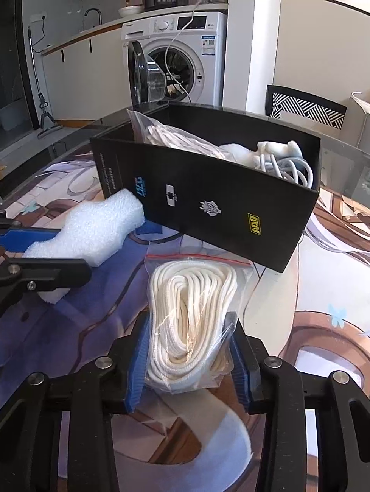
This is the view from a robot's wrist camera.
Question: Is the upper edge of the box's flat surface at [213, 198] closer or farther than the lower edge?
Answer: Closer.

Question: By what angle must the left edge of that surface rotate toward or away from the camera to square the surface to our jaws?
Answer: Turn it 30 deg toward the camera.

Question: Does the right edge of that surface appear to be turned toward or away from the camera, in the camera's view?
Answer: Toward the camera.

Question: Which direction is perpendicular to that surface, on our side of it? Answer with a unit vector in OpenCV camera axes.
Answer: x=-0.50, y=0.65, z=-0.58

